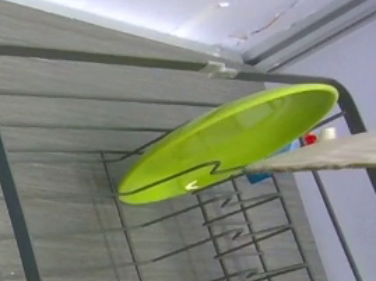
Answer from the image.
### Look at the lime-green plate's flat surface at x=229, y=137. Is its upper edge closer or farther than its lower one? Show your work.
Normal (right, down, forward): (0.48, 0.75, -0.46)
Result: Closer

